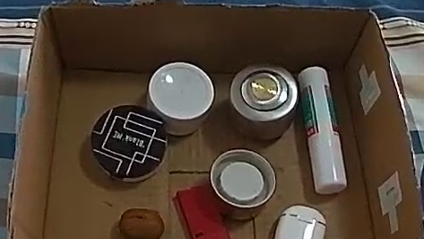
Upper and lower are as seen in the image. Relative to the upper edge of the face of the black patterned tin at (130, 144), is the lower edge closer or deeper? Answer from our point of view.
closer
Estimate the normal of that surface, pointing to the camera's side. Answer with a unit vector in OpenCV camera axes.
(0.10, -0.40, -0.91)
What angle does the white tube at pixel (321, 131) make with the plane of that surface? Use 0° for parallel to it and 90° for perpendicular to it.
2°
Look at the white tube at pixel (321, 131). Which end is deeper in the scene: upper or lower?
upper
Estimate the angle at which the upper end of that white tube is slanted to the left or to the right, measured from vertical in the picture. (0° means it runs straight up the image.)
left by 10°
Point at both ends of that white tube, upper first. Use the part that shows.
(309, 67) and (332, 195)
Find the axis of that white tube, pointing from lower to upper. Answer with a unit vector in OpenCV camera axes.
(-0.07, -0.90, 0.43)
